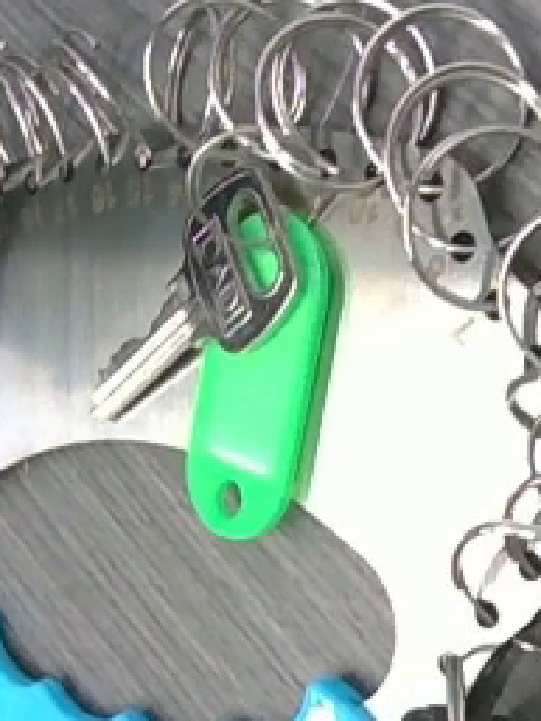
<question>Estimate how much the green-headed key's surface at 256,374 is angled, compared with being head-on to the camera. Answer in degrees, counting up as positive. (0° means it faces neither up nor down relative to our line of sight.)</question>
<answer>9</answer>
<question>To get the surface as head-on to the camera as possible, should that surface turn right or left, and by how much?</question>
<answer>Turn it right by 45°.</answer>
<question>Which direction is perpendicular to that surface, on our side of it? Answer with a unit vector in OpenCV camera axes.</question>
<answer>(-0.69, -0.12, -0.71)</answer>
